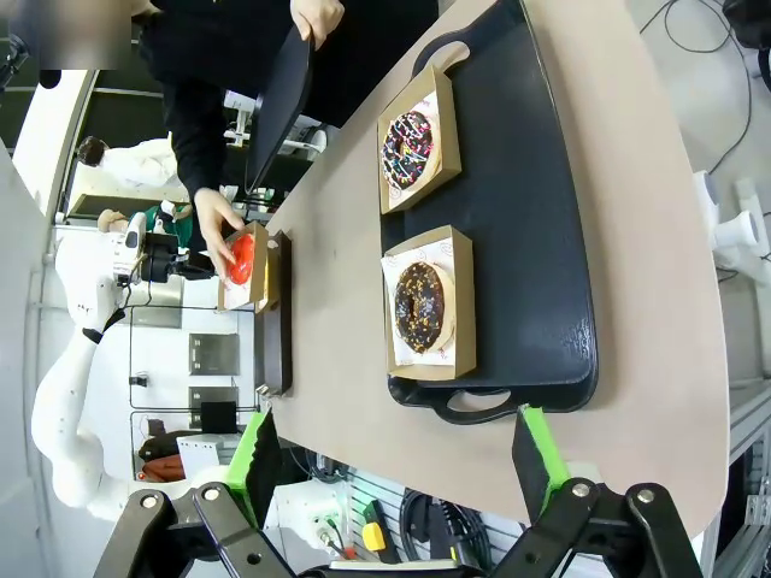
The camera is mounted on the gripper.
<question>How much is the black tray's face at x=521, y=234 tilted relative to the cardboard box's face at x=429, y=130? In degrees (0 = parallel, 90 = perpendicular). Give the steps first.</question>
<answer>Normal (right, down, forward): (-0.87, -0.06, -0.49)
Other normal: (-0.83, -0.07, -0.56)
Result: 4°</answer>
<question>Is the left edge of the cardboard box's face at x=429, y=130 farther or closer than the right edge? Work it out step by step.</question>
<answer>Normal (right, down, forward): (-0.83, -0.07, -0.56)
Result: Farther</answer>
